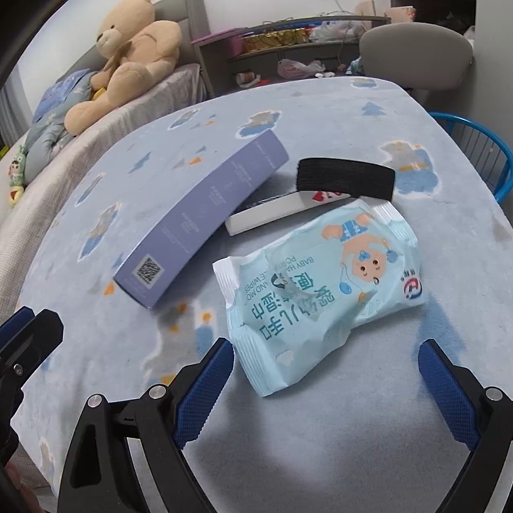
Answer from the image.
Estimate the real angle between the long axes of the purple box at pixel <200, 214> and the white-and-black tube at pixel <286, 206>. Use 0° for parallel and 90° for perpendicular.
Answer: 43 deg
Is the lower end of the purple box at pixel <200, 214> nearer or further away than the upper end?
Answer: nearer
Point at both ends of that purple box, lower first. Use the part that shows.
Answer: <132, 298> and <280, 141>
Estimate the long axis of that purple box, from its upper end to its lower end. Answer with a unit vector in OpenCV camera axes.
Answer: (-0.59, 0.74, -0.32)
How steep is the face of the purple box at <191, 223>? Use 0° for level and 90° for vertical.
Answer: 61 deg
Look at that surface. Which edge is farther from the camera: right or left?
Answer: the right edge
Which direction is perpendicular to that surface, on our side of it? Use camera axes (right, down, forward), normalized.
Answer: (0.50, 0.03, -0.86)
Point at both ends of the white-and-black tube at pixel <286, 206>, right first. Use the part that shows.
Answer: <347, 189> and <225, 226>
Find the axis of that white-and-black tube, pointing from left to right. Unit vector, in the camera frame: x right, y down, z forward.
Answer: (0.94, -0.30, -0.16)
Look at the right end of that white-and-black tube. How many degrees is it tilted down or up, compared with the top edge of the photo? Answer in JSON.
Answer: {"direction": "up", "degrees": 17}
